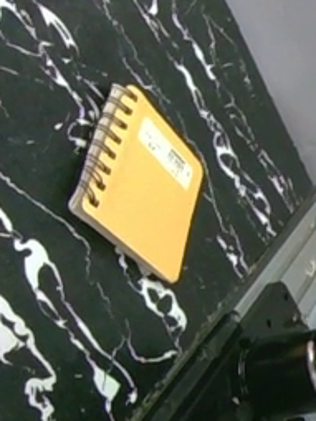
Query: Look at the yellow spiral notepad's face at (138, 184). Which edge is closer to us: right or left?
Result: left
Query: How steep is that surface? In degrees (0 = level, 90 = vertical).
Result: 2°
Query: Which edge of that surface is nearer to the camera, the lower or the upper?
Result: lower
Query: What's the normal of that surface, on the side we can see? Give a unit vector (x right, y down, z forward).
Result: (0.81, -0.21, -0.54)
